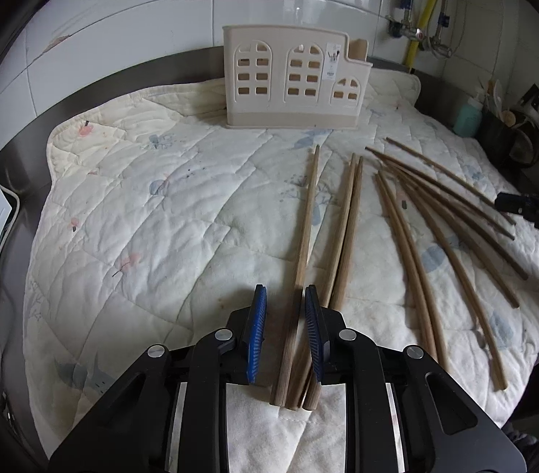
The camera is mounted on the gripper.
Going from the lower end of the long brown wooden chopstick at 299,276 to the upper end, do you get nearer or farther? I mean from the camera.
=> Farther.
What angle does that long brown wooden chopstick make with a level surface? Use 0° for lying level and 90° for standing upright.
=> 1°.
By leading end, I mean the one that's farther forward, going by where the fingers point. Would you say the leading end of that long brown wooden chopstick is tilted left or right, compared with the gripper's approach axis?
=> Right.
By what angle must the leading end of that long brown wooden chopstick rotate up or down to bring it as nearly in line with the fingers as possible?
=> Turn it down by 35°.
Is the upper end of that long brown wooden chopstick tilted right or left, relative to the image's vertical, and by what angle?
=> Right by 9°.
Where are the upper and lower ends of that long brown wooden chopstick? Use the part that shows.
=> 317,145 and 277,405
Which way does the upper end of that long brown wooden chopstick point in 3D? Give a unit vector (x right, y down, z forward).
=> [0.21, -0.76, 0.61]
